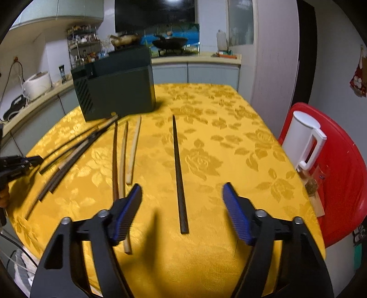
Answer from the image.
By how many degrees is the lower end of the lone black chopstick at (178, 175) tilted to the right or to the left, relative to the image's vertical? 5° to the right.
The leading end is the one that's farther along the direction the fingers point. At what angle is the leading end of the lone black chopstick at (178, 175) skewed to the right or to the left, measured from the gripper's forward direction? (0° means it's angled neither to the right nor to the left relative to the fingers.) 5° to the left.
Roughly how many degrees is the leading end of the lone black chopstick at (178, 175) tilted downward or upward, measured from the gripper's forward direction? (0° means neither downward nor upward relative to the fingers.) 24° upward.
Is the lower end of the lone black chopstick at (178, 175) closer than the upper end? Yes.
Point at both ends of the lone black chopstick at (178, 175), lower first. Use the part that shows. (184, 234) and (173, 115)
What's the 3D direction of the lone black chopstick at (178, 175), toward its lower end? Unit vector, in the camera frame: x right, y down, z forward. x=0.09, y=0.62, z=-0.78
